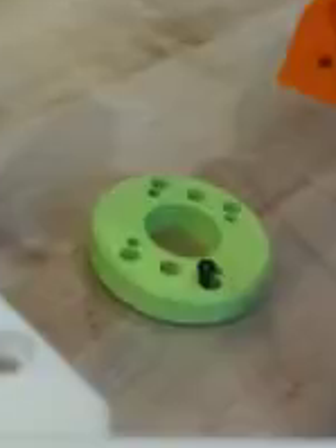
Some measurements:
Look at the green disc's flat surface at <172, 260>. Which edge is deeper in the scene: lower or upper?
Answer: the upper edge
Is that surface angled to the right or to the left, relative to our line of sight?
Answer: to the right
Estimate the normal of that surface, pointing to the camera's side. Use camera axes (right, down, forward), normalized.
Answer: [0.21, -0.71, -0.68]
